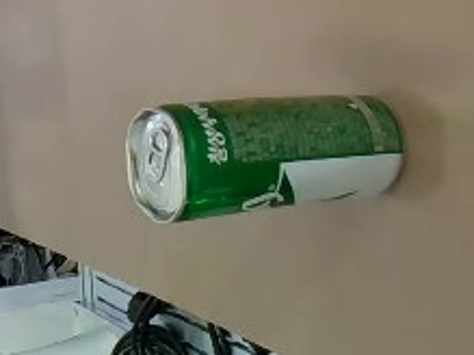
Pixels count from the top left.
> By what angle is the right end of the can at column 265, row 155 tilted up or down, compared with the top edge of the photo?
Up by 6 degrees
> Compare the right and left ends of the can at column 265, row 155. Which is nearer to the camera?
The left end
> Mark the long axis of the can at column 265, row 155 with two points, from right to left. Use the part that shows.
column 403, row 144 and column 128, row 171
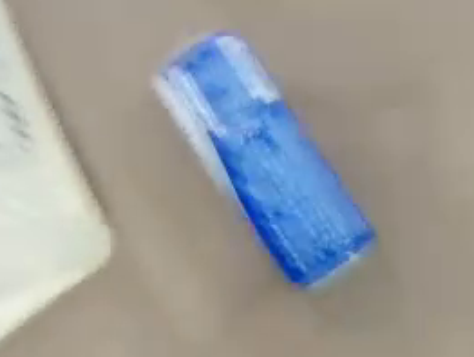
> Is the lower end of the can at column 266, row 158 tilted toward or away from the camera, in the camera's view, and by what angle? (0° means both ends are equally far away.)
Toward the camera by 6 degrees
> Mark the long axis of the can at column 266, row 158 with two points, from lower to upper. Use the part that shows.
column 343, row 271 and column 191, row 44
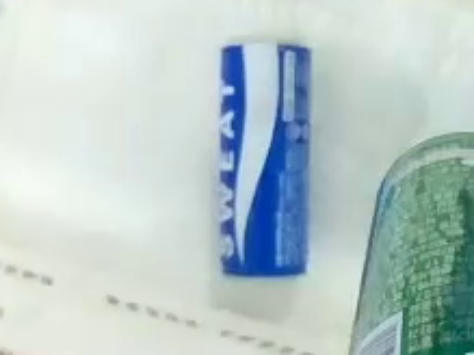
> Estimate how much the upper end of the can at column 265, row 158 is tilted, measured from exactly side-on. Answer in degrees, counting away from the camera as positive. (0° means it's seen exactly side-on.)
-1
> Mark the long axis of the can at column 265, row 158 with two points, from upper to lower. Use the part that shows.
column 268, row 42 and column 264, row 275
